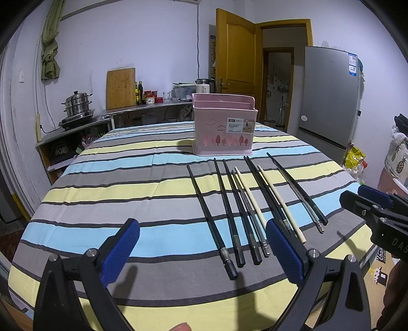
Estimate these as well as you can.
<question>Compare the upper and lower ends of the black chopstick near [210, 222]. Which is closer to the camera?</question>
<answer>lower</answer>
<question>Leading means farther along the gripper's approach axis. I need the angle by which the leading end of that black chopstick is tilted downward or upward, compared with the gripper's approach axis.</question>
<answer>up by 16 degrees</answer>
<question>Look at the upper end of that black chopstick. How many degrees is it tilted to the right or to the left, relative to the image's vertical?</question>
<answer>left by 23 degrees</answer>
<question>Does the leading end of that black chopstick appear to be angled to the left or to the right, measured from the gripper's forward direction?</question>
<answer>left</answer>
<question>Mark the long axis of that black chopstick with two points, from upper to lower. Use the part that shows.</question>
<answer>[187, 164] and [235, 278]</answer>
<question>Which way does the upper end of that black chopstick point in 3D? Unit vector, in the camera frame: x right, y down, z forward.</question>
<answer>(-0.27, -0.45, 0.85)</answer>
